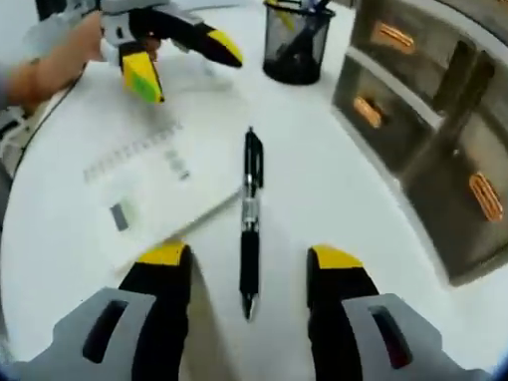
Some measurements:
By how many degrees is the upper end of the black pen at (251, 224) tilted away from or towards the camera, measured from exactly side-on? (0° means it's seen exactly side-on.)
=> 27 degrees away from the camera
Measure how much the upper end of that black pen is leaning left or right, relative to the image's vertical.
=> 2 degrees right
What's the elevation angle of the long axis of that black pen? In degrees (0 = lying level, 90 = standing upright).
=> 1 degree
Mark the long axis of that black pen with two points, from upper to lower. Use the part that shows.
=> (254, 128) and (247, 319)
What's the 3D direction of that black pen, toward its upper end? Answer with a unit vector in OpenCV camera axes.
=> x=0.03, y=-0.86, z=0.51
